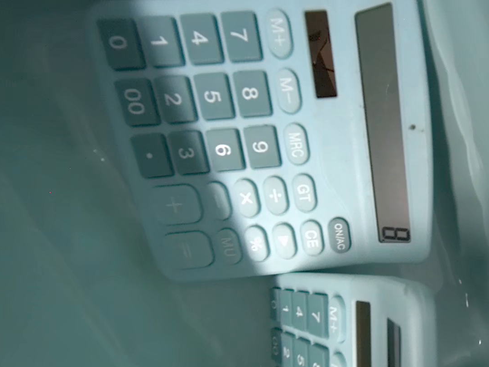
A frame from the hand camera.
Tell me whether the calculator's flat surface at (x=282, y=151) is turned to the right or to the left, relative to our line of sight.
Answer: Left.
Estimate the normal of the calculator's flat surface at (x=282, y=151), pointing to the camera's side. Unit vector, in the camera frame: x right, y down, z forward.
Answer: [-0.40, -0.01, -0.91]
